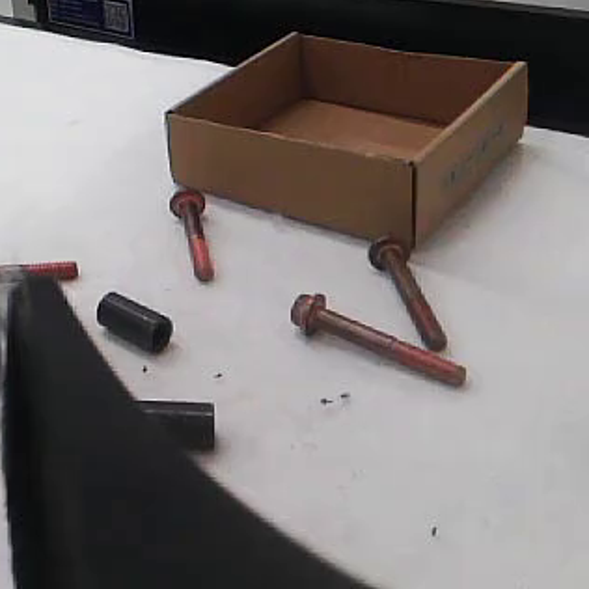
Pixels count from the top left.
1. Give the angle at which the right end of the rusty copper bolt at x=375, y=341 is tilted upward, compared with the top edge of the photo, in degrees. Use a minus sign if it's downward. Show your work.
Ends: right x=465, y=379; left x=292, y=306
Result: -23
